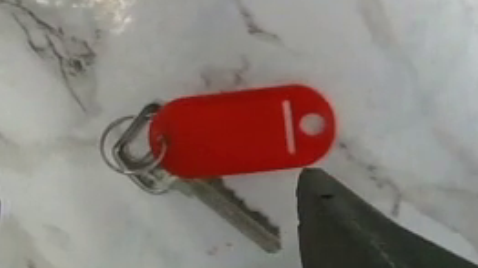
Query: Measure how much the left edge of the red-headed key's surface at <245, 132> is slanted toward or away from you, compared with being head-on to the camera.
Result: away by 1°
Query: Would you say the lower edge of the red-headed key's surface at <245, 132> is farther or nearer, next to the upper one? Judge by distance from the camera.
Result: farther
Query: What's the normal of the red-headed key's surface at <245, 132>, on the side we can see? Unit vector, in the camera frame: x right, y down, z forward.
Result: [-0.03, 0.19, -0.98]
